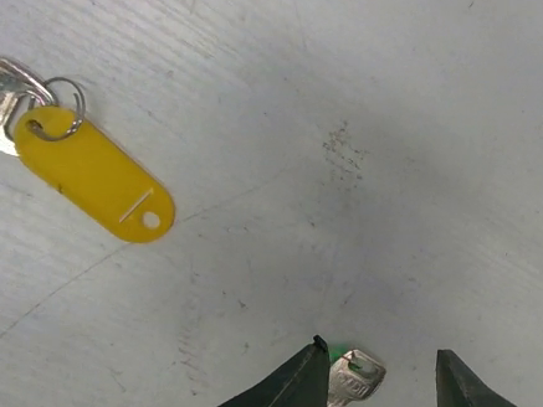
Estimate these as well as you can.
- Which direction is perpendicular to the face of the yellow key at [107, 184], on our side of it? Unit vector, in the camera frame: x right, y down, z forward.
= (0.04, 0.22, -0.98)
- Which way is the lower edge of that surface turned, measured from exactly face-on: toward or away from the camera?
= away
